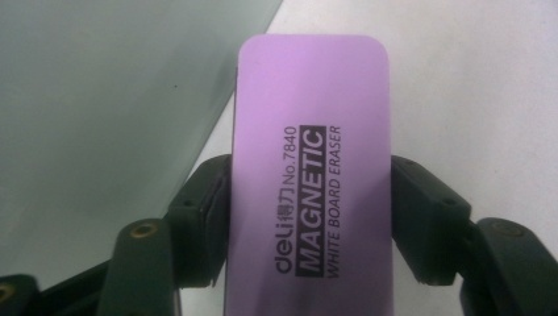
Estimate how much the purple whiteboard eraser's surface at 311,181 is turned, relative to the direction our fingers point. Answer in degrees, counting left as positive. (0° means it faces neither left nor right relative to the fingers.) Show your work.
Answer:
Normal (right, down, forward): x=0.00, y=-0.11, z=-0.99
Fingers: x=0.00, y=-0.30, z=0.95
Result: 0
